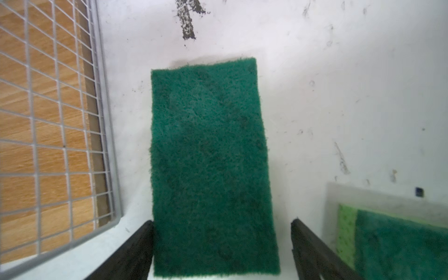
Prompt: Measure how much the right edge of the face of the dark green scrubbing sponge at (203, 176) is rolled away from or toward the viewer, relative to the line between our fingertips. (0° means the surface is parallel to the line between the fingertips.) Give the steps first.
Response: Normal (right, down, forward): x=-0.05, y=-0.13, z=-0.99
Line between the fingertips: x=1.00, y=0.00, z=0.01
Result: Toward by 3°

